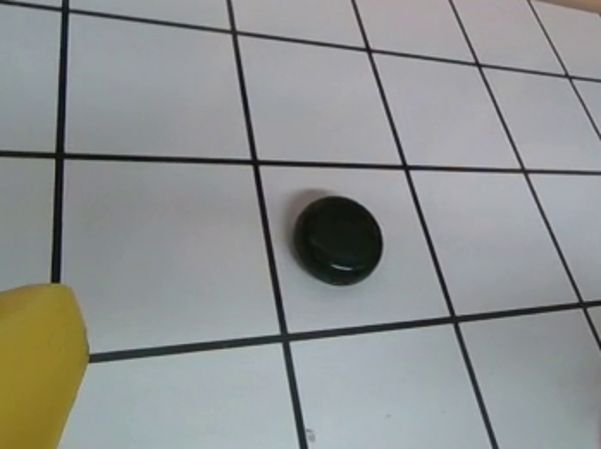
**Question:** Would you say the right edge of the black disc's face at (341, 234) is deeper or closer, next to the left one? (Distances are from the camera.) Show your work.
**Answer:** Normal (right, down, forward): [0.33, -0.46, -0.82]
Result: Deeper

